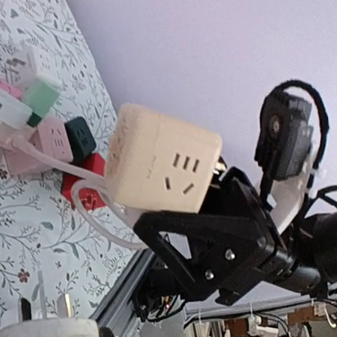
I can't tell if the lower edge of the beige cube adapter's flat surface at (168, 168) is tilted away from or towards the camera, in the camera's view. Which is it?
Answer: Away.
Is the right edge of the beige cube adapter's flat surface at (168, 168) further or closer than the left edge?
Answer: Further.
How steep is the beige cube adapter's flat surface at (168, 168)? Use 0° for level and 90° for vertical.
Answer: 68 deg.
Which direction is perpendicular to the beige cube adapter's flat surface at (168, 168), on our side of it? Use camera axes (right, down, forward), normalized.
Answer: (0.26, 0.31, -0.91)
